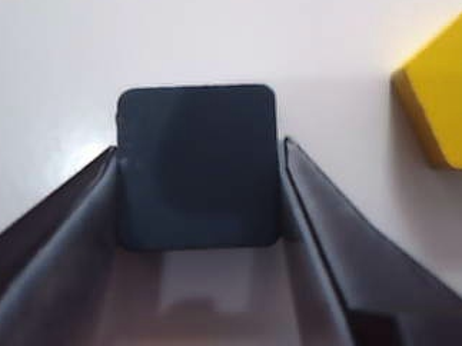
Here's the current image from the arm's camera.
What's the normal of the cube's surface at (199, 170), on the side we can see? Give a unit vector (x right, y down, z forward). [-0.03, 0.03, -1.00]
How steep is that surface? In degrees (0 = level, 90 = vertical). 5 degrees
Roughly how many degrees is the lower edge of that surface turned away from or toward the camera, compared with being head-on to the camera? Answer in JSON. {"direction": "away", "degrees": 2}
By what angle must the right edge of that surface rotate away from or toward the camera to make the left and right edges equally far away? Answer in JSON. {"turn": "away", "degrees": 4}
